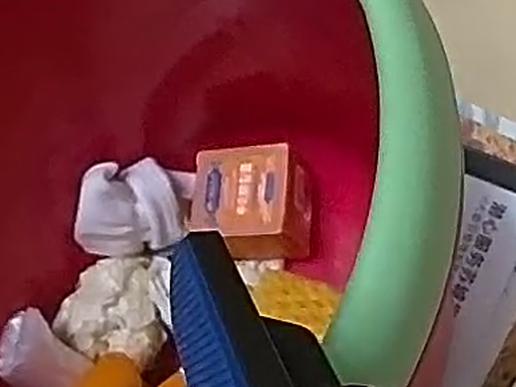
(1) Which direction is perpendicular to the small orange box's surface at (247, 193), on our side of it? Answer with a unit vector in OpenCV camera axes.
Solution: (-0.29, -0.25, -0.92)
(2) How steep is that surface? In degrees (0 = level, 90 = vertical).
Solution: 6 degrees
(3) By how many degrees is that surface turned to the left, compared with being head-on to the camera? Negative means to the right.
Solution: 18
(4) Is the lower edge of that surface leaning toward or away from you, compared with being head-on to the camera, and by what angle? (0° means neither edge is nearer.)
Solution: toward by 16 degrees
